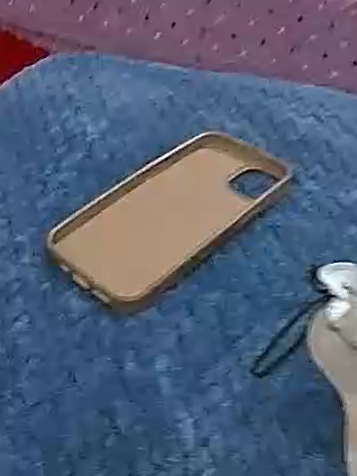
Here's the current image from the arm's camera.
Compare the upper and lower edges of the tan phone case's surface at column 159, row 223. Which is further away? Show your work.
Normal (right, down, forward): (-0.03, -0.79, -0.61)
Result: Upper.
